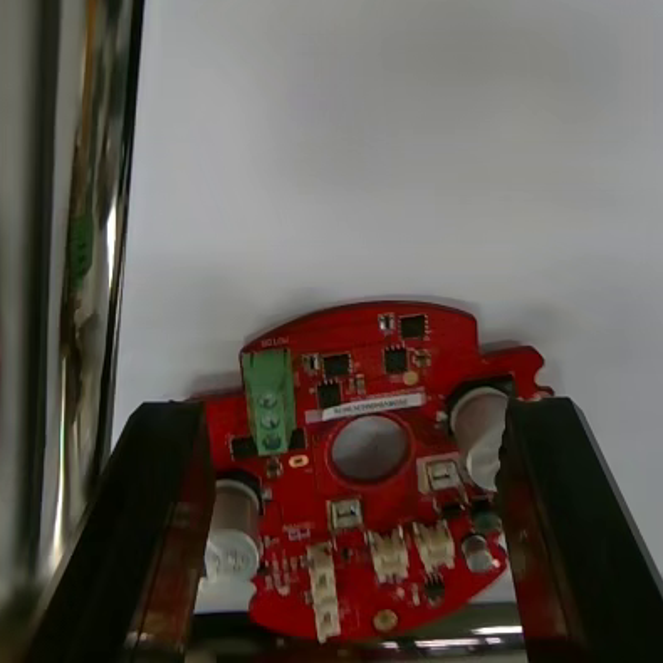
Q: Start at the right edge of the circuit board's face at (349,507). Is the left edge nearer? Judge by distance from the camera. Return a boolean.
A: True
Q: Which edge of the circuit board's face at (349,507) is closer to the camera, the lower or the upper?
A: Upper
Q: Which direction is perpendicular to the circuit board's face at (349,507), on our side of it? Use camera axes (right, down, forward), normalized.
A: x=0.10, y=0.47, z=-0.88
